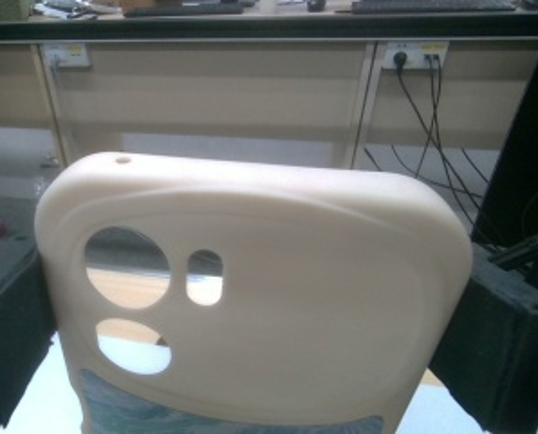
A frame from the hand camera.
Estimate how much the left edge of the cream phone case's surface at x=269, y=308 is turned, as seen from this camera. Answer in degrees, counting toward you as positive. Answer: 2
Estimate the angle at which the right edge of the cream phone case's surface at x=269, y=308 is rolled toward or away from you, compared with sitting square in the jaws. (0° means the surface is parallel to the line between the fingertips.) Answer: 9 degrees toward.
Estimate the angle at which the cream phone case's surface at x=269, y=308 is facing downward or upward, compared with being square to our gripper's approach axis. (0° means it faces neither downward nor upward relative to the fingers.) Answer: 3 degrees down.
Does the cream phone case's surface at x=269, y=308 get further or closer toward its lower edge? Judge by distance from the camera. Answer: Further.
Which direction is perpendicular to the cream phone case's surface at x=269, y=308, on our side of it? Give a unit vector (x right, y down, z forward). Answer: [0.04, 0.35, -0.93]
